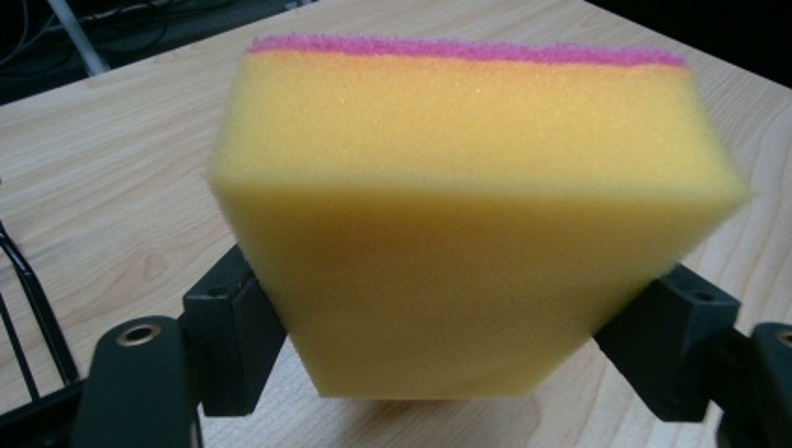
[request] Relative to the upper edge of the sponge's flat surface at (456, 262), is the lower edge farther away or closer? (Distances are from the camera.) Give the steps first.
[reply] Normal (right, down, forward): [0.00, 0.81, -0.59]
Result: Farther away
